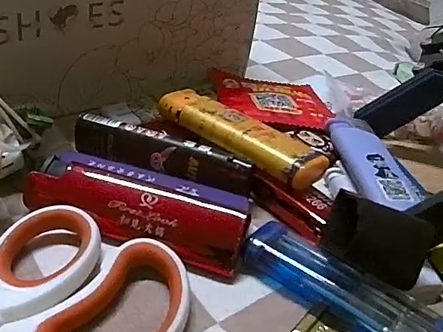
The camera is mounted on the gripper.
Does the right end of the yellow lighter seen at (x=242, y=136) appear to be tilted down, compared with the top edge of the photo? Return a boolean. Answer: true
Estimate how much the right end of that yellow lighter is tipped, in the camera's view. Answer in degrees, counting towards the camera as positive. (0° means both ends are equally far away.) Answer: 33
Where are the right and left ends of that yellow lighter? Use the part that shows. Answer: (x=321, y=182) and (x=161, y=94)
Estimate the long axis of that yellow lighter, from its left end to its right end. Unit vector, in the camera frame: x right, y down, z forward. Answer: (0.72, 0.44, -0.53)
